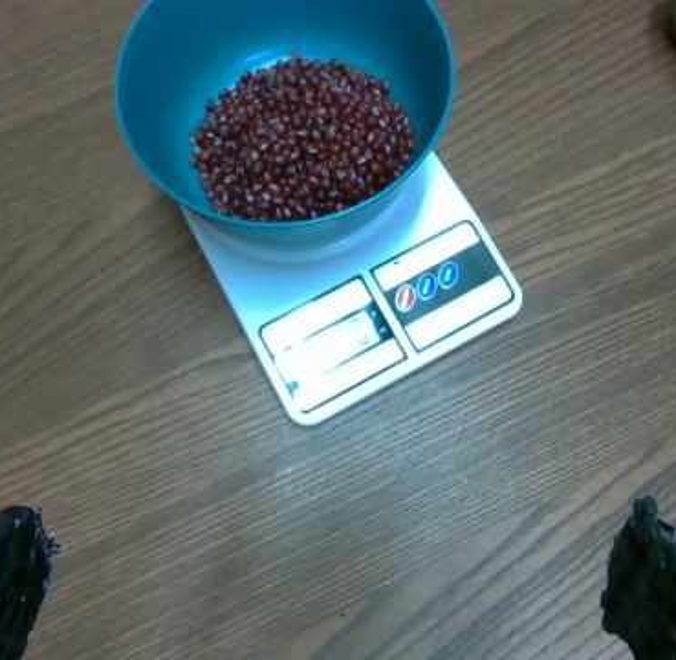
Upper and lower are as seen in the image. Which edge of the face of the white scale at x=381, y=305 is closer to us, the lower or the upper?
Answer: lower
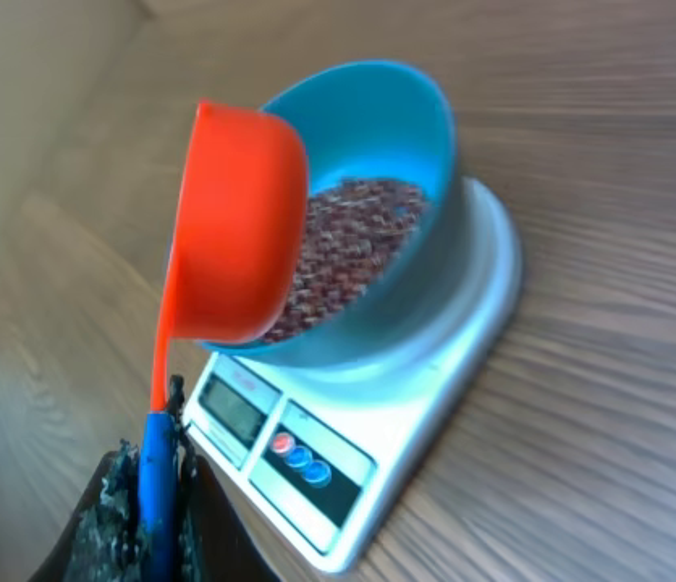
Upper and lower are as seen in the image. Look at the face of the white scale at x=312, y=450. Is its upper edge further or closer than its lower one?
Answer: further
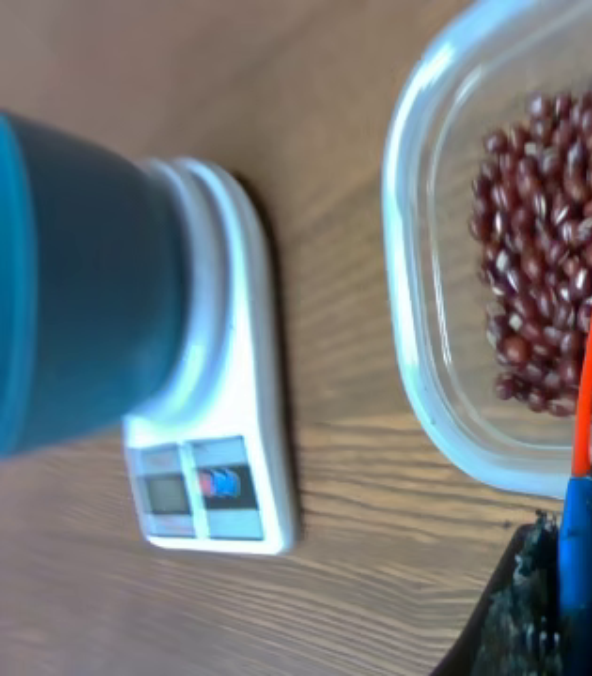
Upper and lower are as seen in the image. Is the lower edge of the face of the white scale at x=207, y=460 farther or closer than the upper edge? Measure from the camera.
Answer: farther
